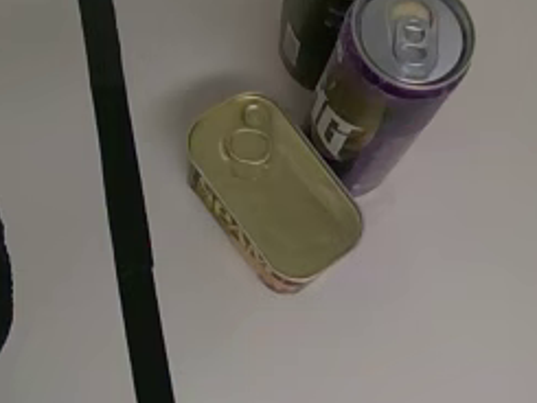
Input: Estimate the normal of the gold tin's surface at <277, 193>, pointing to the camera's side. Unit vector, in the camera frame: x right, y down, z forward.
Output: (0.07, -0.27, -0.96)
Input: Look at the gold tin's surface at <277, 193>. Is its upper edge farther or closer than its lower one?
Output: Farther.
